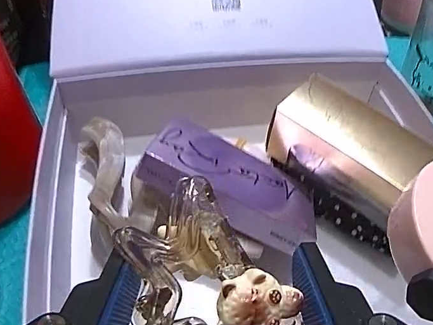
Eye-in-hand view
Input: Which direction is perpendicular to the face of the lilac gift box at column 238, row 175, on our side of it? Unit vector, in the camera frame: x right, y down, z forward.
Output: x=0.44, y=-0.75, z=-0.50
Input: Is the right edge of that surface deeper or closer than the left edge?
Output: deeper
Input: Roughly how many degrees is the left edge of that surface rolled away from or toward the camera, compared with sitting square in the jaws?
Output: 25 degrees toward
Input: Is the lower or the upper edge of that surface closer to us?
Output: lower
